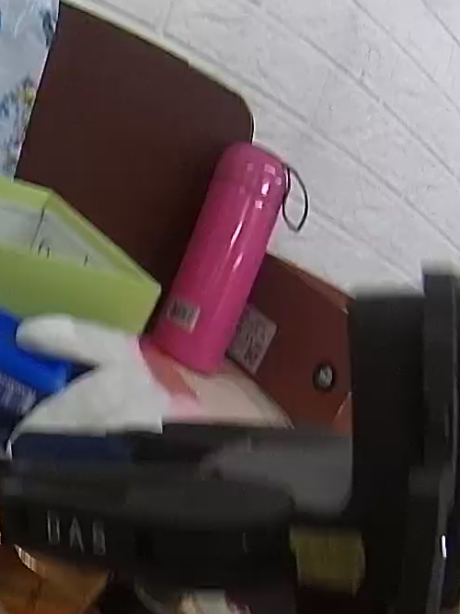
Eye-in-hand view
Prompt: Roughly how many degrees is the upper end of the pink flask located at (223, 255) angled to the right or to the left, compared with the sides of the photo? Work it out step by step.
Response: Ends: upper (258, 147); lower (181, 363)
Result: 20° right

